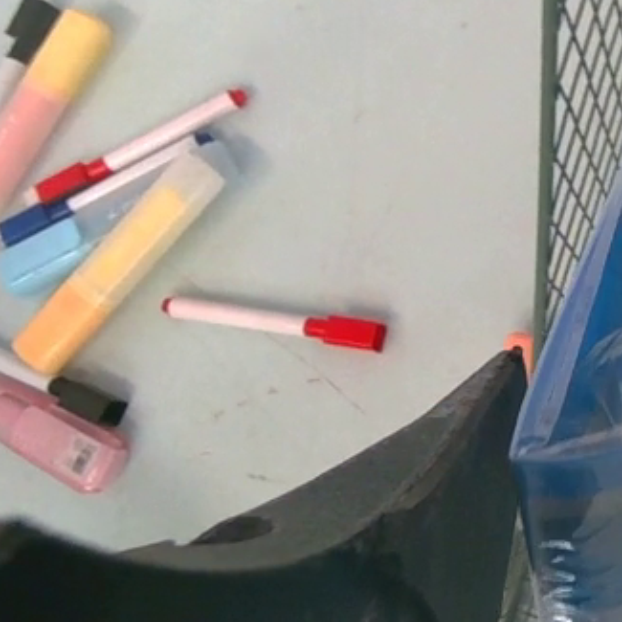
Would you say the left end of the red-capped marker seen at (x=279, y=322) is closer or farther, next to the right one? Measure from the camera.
Farther

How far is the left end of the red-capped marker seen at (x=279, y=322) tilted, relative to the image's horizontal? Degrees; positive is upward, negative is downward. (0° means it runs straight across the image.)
8

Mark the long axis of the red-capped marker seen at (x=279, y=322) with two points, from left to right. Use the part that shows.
(x=161, y=304) and (x=386, y=338)

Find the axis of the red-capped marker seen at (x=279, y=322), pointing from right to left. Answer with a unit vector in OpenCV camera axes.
(-0.85, -0.14, 0.51)

